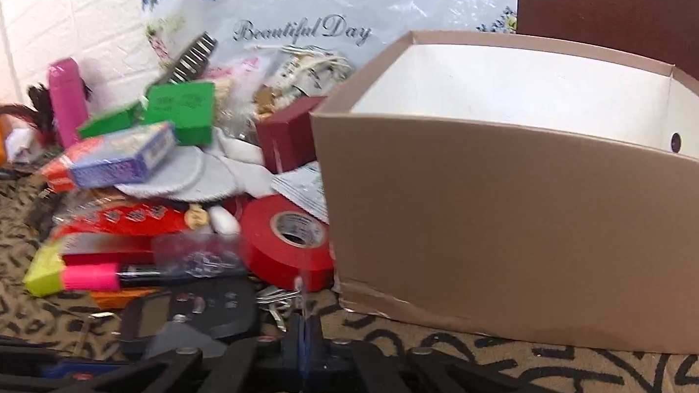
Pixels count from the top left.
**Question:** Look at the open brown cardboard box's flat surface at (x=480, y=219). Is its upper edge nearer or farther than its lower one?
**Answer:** Nearer.

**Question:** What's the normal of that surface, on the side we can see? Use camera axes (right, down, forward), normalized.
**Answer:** (-0.33, 0.56, -0.76)

